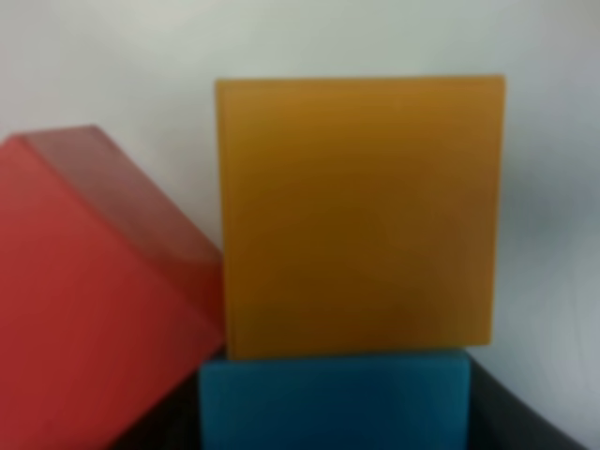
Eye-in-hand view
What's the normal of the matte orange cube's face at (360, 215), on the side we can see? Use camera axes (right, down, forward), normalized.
[0.13, 0.23, -0.96]
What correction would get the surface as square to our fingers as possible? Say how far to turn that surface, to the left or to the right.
Turn it 6° to the left
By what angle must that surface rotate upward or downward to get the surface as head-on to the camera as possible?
Turn it 13° upward
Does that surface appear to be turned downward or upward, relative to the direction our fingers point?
Upward
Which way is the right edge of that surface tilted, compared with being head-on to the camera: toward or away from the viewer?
Away from the viewer
